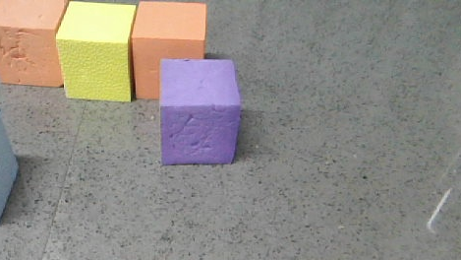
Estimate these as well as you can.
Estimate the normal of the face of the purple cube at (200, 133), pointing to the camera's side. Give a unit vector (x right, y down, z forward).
[0.11, 0.65, -0.75]
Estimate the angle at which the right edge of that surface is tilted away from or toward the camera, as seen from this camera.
5° away from the camera
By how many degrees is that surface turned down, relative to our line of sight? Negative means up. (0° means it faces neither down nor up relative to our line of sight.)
41
